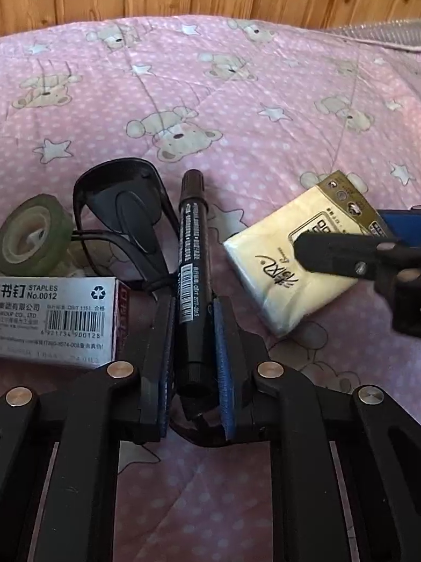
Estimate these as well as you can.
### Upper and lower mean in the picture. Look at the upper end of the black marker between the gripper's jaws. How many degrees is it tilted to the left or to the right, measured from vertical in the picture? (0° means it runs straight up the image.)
1° to the left

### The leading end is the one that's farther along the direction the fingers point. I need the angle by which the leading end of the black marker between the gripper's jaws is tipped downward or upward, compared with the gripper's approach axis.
21° upward

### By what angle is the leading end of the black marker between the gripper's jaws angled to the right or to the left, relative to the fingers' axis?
0°

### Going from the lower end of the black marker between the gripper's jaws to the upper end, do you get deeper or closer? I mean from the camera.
Deeper

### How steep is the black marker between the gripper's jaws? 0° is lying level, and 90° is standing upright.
17°

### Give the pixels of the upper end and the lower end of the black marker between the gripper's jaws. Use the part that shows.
[191, 170] and [197, 400]

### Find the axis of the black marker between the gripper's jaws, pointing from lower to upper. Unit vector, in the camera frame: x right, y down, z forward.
(-0.06, -0.73, 0.68)

